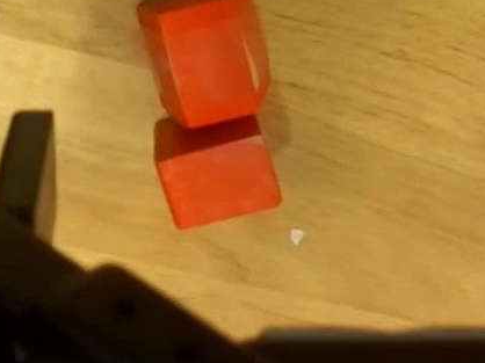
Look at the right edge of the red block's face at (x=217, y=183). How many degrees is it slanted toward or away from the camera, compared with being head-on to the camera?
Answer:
5 degrees away from the camera
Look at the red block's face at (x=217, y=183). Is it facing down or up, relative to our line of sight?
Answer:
down
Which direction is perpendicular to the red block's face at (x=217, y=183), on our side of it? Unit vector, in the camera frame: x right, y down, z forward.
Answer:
(0.10, 0.40, -0.91)
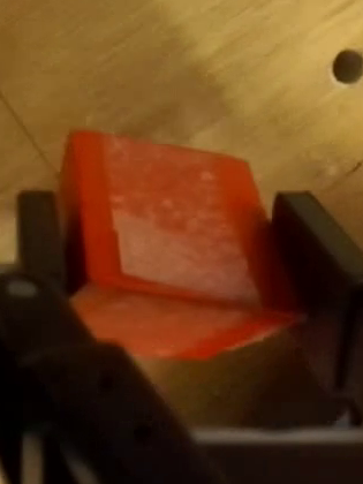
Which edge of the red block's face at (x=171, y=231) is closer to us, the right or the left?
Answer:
the left edge
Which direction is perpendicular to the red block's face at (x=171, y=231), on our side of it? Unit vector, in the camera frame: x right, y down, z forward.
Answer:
(0.31, -0.68, -0.67)
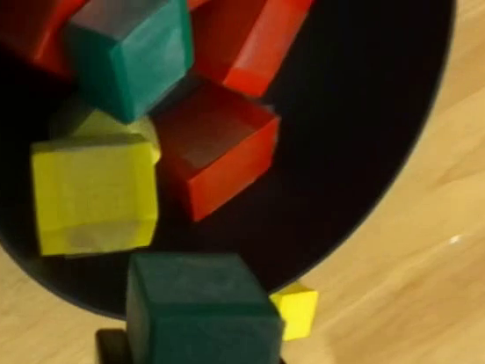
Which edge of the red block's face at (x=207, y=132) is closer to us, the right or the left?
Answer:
the right edge
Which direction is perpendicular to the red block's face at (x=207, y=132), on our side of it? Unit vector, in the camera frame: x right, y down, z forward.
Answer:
(-0.11, -0.59, -0.80)
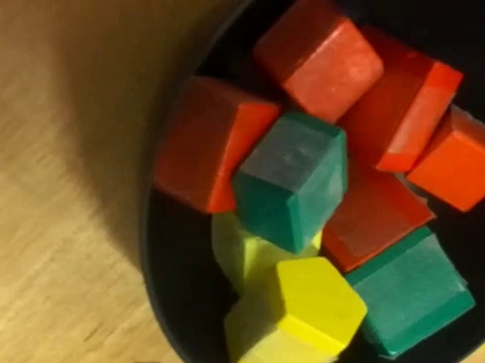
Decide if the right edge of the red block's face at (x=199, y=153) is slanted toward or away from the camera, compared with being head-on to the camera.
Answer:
toward the camera
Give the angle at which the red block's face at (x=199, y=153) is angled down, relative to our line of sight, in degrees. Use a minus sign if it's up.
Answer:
-5
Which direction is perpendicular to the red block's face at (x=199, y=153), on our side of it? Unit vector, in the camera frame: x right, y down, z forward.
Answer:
(-0.42, -0.05, -0.90)
